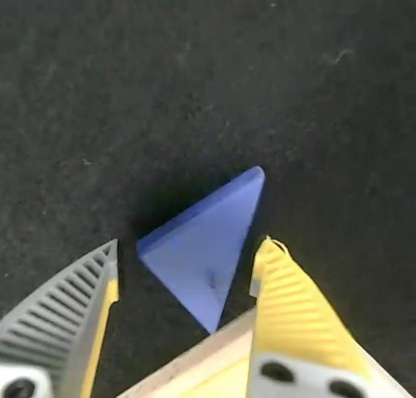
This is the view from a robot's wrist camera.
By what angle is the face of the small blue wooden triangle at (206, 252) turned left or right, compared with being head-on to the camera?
Right by 12 degrees

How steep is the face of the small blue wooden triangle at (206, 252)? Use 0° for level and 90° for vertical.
2 degrees

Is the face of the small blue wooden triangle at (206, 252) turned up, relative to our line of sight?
Nope

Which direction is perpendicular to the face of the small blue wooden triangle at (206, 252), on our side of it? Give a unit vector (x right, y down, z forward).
x=0.19, y=0.46, z=-0.87

